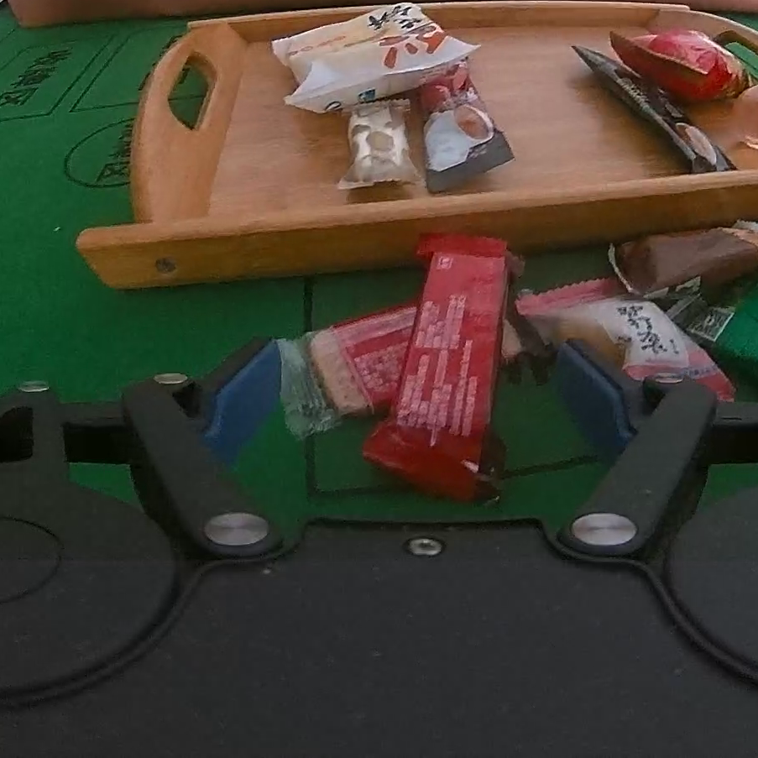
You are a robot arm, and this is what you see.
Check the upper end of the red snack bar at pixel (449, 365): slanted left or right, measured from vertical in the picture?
Right
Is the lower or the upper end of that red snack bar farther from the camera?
Upper
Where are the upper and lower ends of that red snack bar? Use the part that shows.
(475, 235) and (421, 493)
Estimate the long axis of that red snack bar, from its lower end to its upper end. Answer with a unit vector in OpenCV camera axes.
(0.24, -0.82, 0.53)
